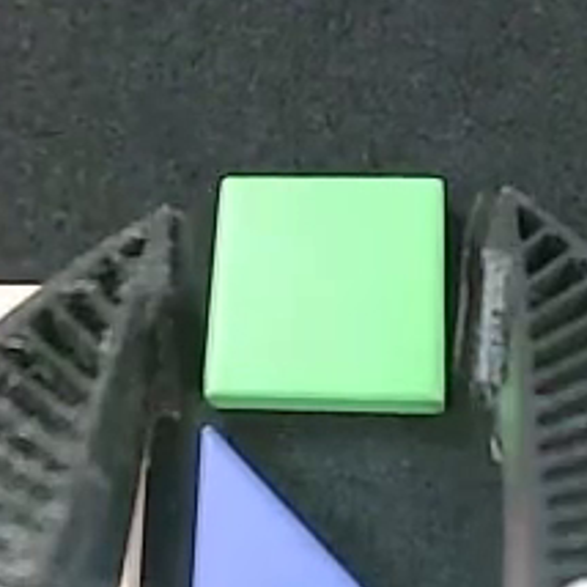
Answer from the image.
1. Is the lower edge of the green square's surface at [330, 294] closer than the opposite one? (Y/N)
Y
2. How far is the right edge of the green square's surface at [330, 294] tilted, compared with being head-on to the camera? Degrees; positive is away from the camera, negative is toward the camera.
-1
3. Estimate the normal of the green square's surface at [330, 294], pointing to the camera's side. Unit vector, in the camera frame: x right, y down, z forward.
[-0.05, -0.24, -0.97]
